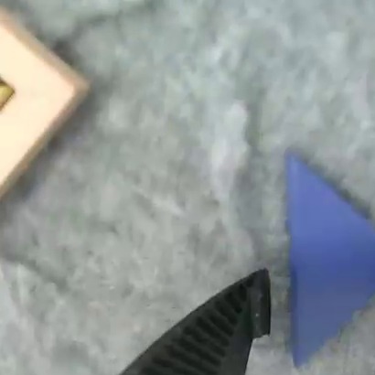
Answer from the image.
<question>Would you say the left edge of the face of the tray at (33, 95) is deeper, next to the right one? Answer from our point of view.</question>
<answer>yes</answer>
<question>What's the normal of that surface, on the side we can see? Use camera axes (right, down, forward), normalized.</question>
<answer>(-0.14, 0.23, -0.96)</answer>
